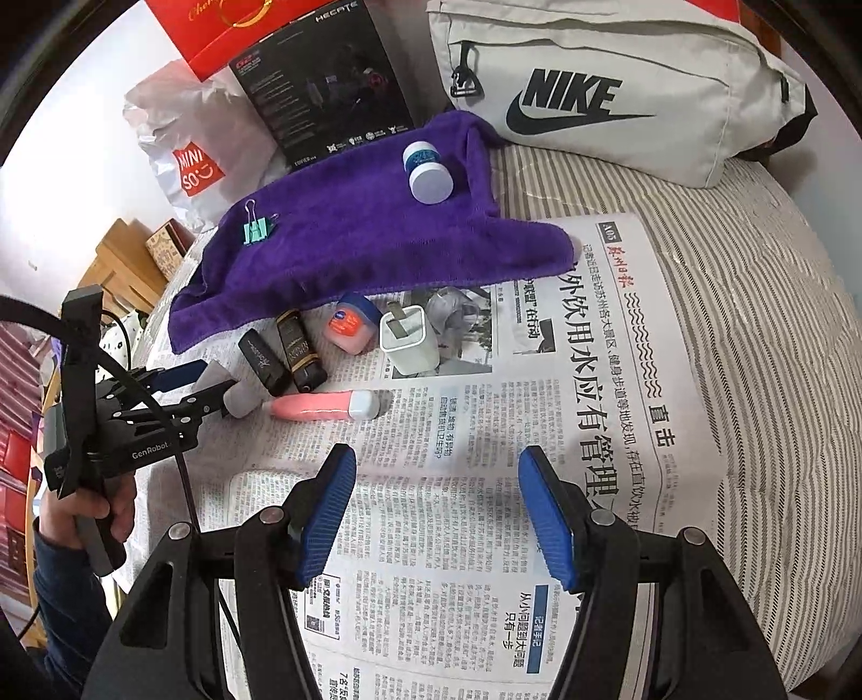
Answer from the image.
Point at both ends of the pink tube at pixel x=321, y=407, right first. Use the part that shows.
x=379, y=403 and x=263, y=409
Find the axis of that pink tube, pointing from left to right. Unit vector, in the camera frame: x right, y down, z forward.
(0.95, -0.12, -0.28)
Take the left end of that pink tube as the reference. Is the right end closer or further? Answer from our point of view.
closer
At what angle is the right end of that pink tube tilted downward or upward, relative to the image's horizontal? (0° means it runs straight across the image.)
3 degrees upward
